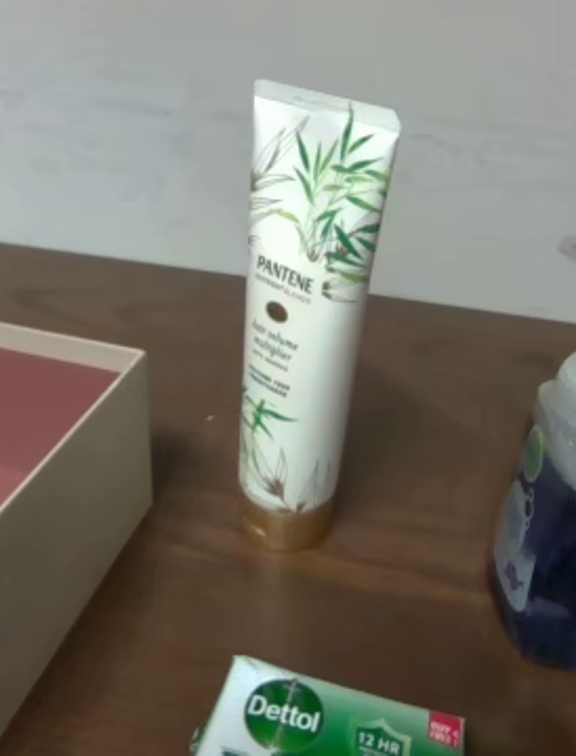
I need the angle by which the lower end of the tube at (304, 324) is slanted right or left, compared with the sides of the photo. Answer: 6 deg left.
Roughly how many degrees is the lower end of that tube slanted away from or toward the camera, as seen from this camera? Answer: 26 deg away.
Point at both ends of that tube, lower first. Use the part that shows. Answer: (280, 549) and (329, 88)
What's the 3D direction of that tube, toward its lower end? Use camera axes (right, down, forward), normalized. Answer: x=-0.09, y=0.88, z=0.47
